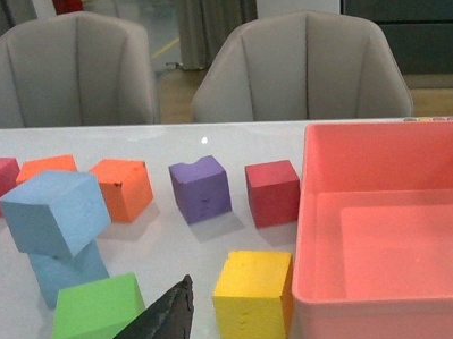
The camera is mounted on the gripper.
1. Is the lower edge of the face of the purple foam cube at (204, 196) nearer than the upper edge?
no
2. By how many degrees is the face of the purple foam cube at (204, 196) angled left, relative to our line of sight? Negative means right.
-21
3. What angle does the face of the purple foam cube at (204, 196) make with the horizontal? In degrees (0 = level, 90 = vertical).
88°
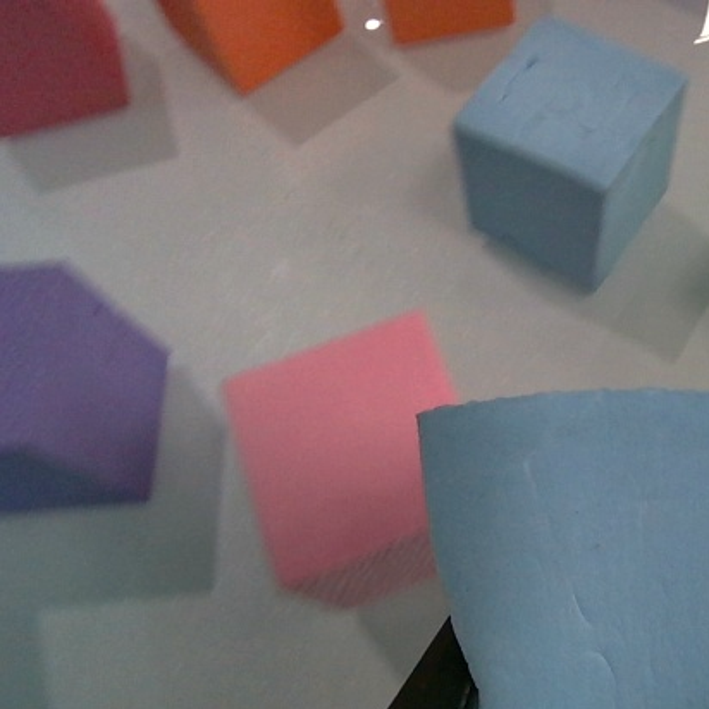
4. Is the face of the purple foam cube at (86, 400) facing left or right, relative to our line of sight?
right
